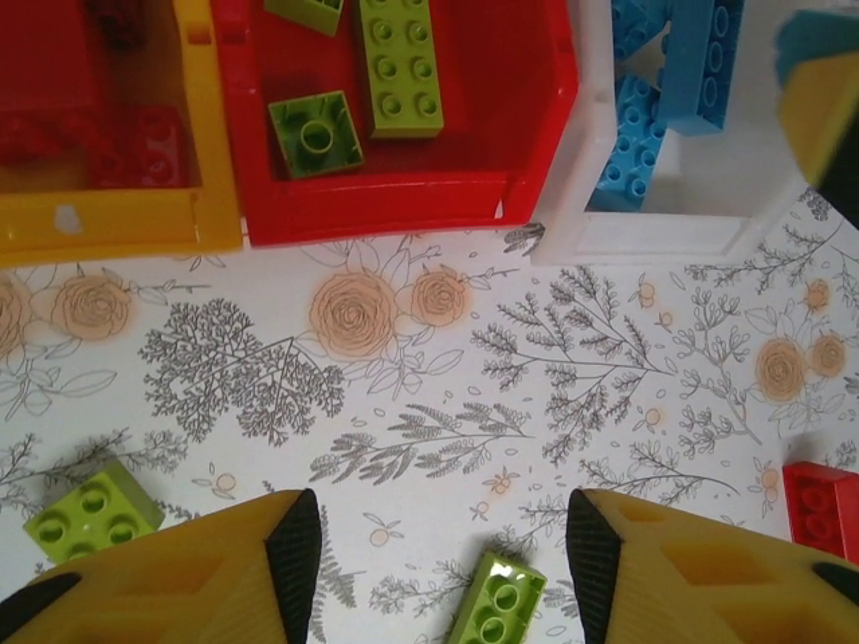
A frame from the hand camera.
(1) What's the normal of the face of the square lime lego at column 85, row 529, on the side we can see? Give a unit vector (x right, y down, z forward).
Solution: (0.29, -0.08, -0.95)
